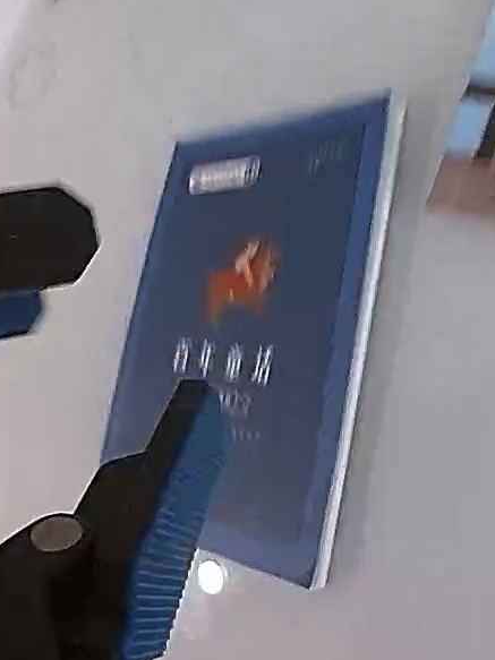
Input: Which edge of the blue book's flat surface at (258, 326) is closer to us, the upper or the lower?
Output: lower
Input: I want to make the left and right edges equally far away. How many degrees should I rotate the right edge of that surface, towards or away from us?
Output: turn it away from us by 43 degrees
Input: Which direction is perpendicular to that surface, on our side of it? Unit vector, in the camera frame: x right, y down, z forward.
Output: x=-0.68, y=-0.25, z=-0.70
